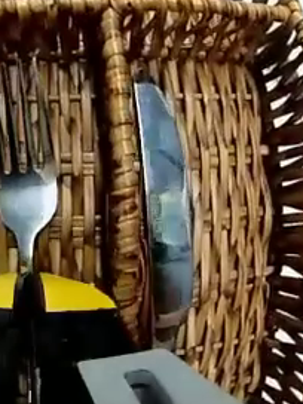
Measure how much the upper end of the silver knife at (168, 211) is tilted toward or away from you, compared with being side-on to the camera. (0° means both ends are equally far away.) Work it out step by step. Ends: upper (148, 76); lower (171, 346)
Axis, lower to upper (right, down, forward): x=-0.11, y=-0.99, z=-0.04
Result: toward by 5 deg
